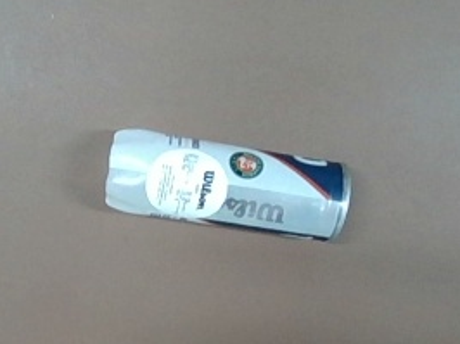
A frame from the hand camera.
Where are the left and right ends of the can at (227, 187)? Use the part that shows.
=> (107, 170) and (348, 203)
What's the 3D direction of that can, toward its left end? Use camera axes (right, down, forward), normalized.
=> [-0.98, -0.14, -0.13]
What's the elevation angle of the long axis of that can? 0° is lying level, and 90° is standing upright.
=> 1°.
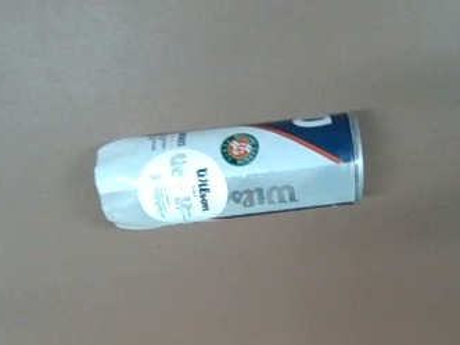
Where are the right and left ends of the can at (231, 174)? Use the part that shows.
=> (362, 154) and (98, 194)
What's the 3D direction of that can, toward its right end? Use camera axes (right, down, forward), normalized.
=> [0.99, -0.15, -0.07]
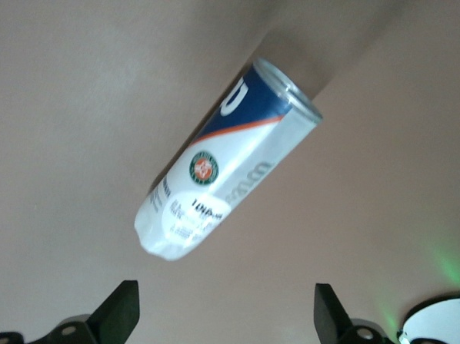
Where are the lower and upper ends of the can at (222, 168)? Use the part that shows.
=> (148, 252) and (295, 84)
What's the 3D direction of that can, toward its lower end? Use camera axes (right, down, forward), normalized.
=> [-0.61, 0.68, 0.41]
